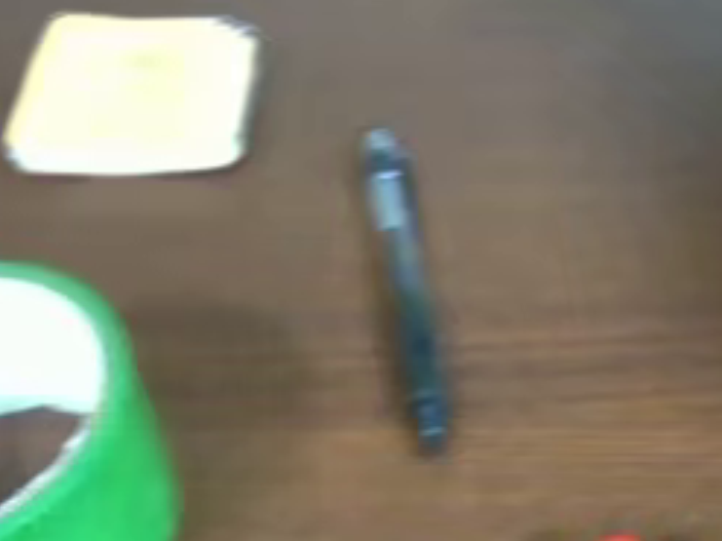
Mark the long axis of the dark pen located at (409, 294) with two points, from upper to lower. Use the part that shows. (379, 128) and (438, 452)
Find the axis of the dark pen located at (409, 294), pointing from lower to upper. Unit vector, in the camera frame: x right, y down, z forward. x=-0.09, y=-0.65, z=0.75
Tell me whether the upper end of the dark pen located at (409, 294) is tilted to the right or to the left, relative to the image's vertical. to the left
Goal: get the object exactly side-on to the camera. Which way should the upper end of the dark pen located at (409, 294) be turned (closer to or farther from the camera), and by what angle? turn it closer to the camera by 49 degrees
